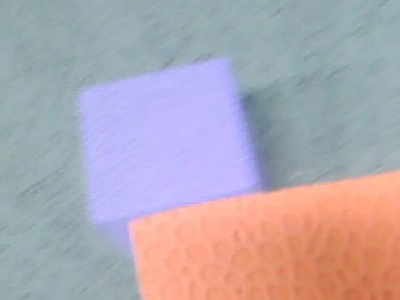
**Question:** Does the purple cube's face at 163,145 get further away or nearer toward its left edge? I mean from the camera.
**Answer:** Further away.

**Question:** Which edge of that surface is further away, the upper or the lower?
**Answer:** Upper.

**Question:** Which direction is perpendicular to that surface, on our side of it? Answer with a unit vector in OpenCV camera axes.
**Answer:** x=-0.28, y=-0.47, z=-0.84

